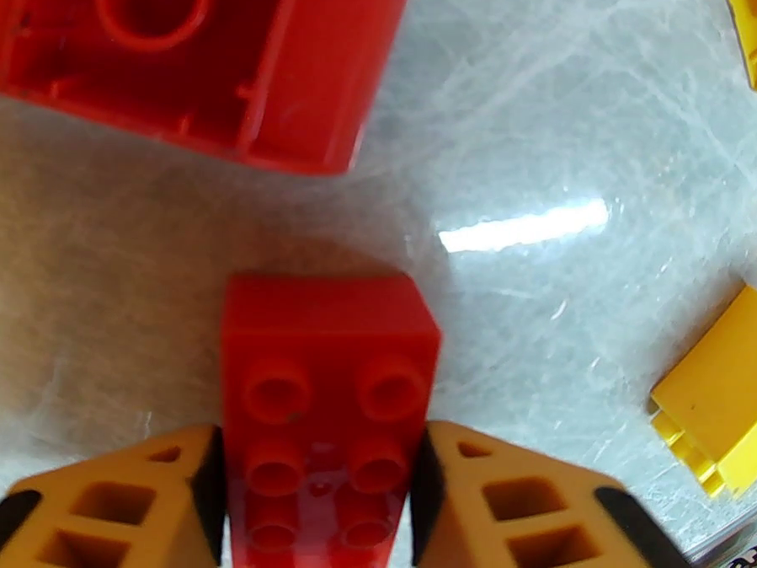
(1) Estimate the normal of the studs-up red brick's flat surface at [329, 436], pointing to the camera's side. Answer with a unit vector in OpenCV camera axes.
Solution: [0.19, 0.36, -0.91]
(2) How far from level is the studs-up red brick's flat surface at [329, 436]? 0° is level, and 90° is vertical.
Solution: 5°
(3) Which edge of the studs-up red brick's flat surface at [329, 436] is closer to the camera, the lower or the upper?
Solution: The upper edge
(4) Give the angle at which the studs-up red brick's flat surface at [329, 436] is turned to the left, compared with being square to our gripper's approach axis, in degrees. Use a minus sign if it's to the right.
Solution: -1
